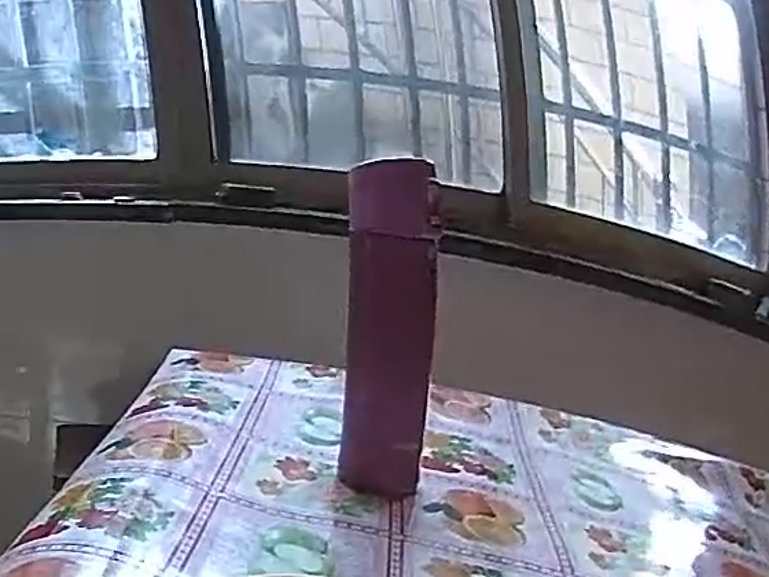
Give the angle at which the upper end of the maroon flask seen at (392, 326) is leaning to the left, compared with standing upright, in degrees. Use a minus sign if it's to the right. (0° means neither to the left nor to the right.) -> 2
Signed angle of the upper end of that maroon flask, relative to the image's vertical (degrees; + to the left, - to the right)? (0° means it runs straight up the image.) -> -3
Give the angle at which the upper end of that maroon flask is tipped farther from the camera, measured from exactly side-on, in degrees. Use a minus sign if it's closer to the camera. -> -11
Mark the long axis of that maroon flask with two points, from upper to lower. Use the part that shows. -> (392, 154) and (375, 498)
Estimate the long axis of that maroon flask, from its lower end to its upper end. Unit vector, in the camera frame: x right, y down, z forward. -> (0.09, -0.99, -0.14)
